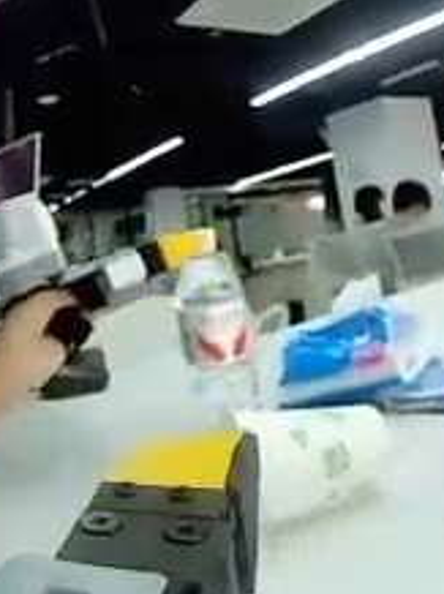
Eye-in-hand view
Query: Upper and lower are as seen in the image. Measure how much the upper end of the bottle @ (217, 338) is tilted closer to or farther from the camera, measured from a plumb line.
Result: 0°
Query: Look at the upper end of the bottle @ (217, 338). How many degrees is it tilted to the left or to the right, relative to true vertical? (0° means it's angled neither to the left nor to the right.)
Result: Left by 3°
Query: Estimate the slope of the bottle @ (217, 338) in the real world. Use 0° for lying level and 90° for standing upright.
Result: 87°
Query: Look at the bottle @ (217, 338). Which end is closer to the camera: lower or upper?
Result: Upper
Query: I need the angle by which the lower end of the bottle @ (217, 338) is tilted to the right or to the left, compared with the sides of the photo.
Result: Right by 14°
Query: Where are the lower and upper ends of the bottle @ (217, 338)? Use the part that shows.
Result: (239, 420) and (198, 256)
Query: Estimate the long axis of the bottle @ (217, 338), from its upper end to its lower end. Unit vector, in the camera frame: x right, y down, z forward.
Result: (0.22, 0.97, 0.08)
